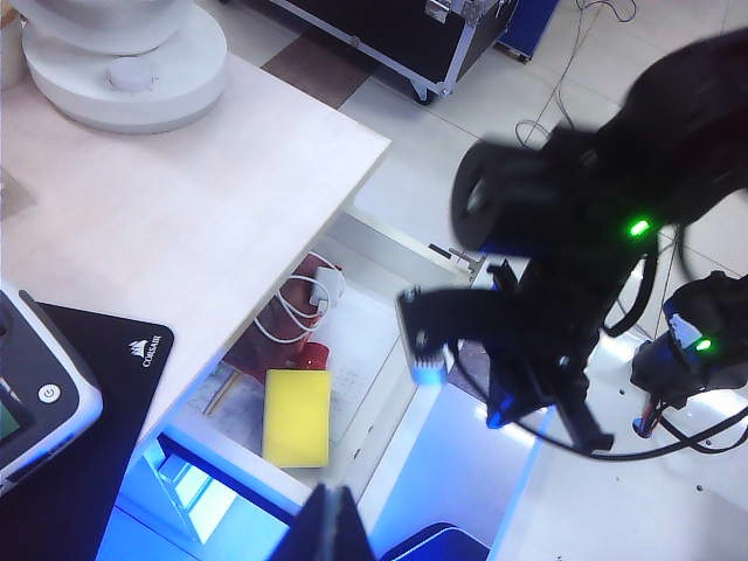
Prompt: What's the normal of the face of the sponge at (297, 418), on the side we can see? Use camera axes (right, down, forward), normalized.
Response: [0.20, -0.31, -0.93]

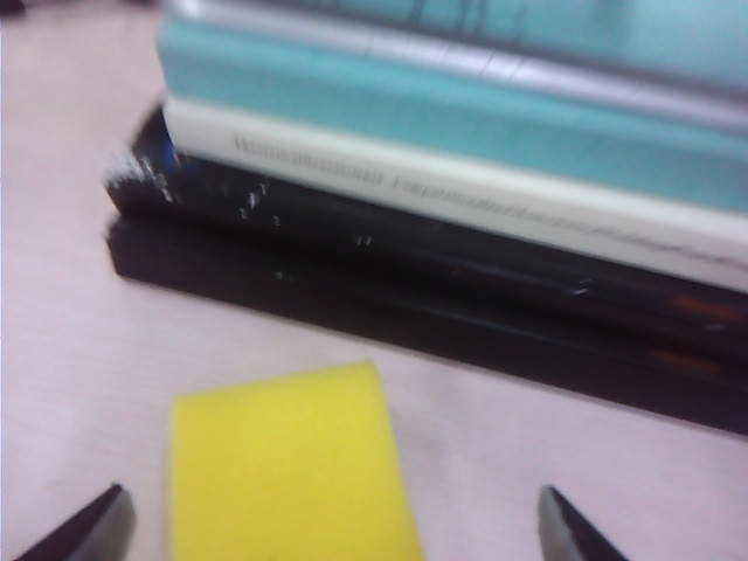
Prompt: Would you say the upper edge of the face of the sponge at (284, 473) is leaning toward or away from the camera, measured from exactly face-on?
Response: Away.

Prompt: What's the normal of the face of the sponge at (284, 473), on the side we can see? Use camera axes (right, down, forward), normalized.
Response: [0.08, -0.62, -0.78]

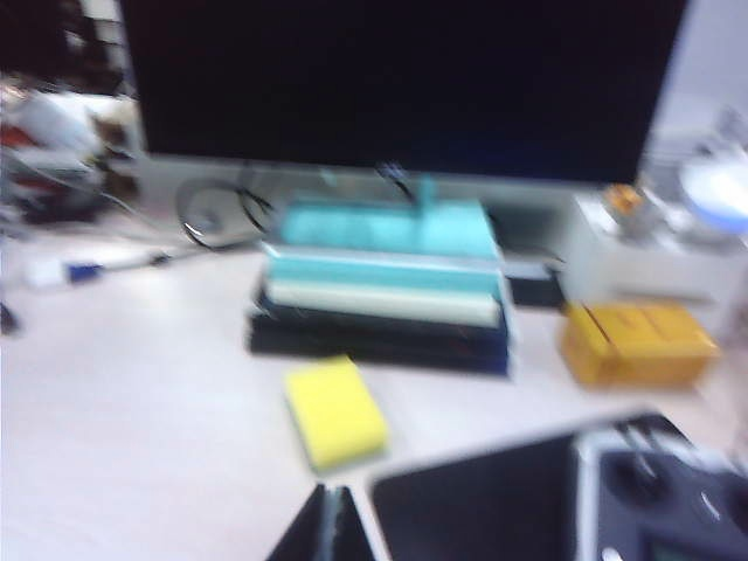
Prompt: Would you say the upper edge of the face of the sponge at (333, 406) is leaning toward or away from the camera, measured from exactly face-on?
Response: Away.

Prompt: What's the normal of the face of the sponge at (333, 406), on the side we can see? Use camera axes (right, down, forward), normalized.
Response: [0.04, -0.83, -0.56]

